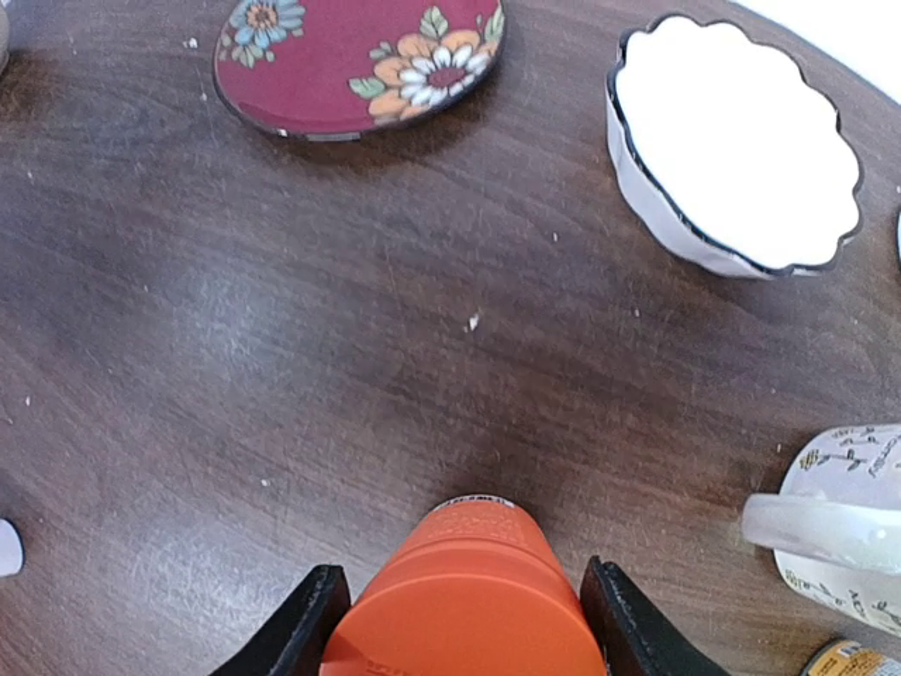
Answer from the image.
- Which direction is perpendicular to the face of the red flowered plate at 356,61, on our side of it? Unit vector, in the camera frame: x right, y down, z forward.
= [-0.02, -0.19, -0.98]
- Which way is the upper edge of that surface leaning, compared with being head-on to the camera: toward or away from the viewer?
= away
